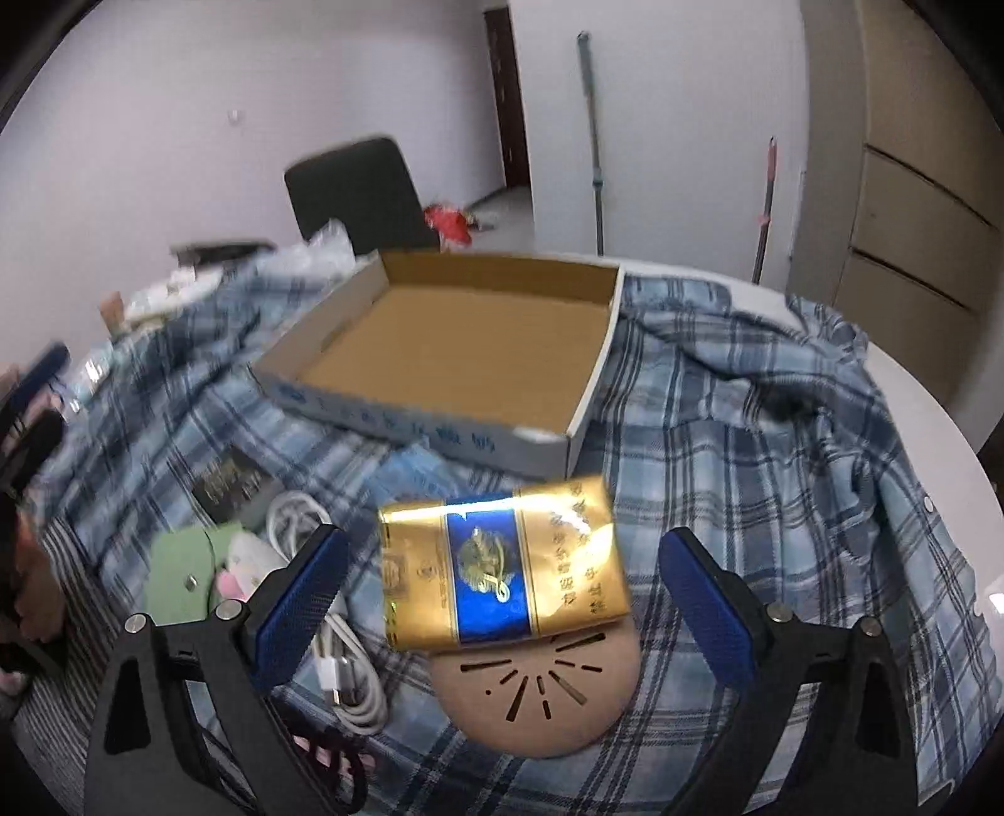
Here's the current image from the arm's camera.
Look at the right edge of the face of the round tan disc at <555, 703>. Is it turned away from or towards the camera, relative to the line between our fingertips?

towards

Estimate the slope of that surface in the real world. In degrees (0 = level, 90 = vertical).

3 deg

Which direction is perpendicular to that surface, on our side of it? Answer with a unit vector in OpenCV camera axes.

x=-0.15, y=-0.74, z=-0.66

